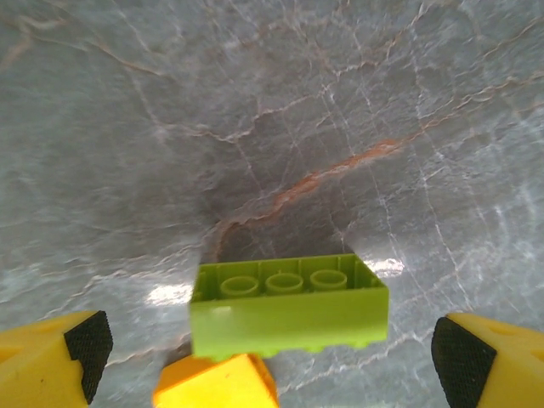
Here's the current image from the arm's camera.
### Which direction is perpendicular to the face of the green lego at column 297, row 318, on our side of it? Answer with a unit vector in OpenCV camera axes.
[0.06, 0.18, -0.98]

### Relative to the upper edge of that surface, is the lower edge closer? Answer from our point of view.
No.

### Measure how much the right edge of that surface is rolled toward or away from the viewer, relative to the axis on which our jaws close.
Away from the viewer by 4 deg.

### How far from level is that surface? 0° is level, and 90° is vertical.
3 deg.

